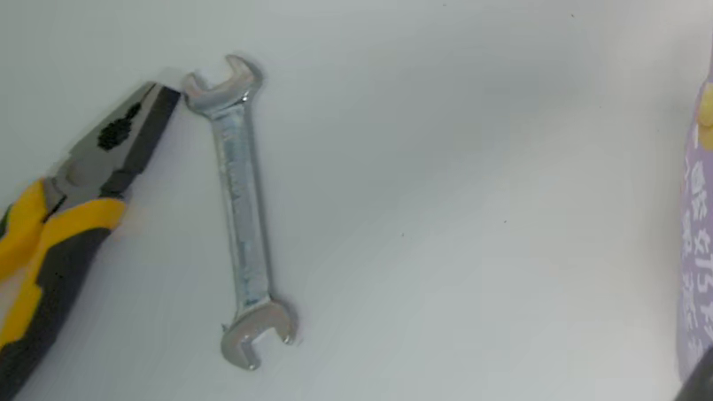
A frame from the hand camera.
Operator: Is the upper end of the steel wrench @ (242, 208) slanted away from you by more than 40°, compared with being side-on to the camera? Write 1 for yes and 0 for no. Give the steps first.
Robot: Ends: upper (219, 56); lower (265, 365)
Axis, lower to upper (right, down, forward): (-0.23, -0.93, 0.30)
Result: 0
